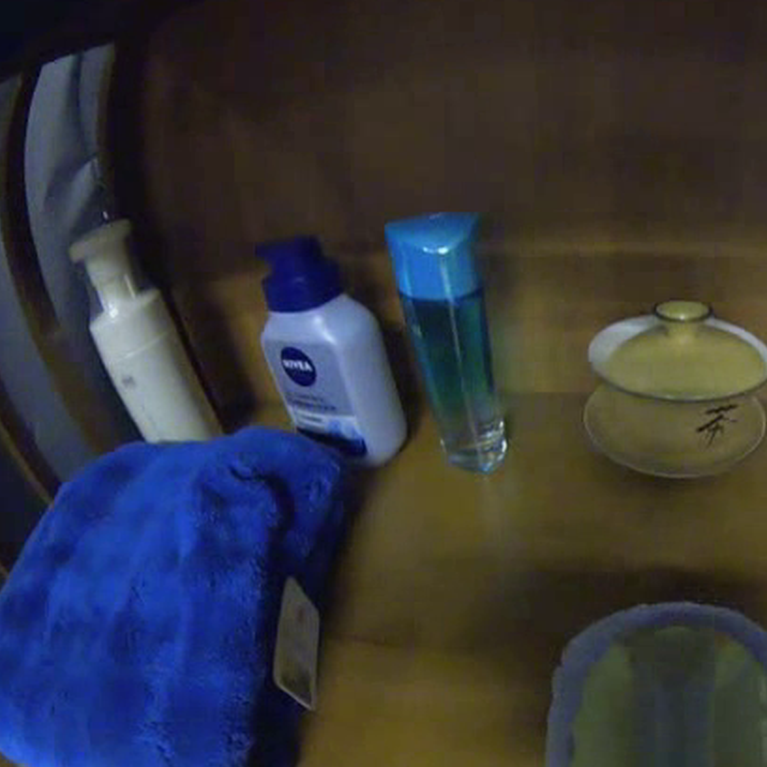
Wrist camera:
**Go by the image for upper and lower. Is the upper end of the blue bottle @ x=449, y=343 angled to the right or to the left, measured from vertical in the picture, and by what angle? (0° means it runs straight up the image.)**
To the left by 13°.

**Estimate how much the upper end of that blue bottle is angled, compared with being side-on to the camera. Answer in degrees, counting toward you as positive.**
27

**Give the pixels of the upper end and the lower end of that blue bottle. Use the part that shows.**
x=424, y=215 and x=482, y=472

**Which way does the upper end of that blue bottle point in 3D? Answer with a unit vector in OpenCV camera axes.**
(-0.27, -0.84, -0.47)

